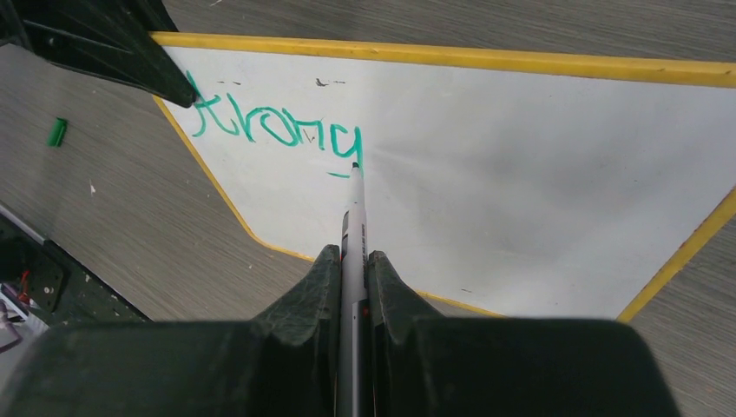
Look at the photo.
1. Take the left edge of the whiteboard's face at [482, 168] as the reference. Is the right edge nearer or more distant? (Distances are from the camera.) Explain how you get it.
Normal (right, down, forward): [-0.38, 0.75, -0.55]
Result: Nearer
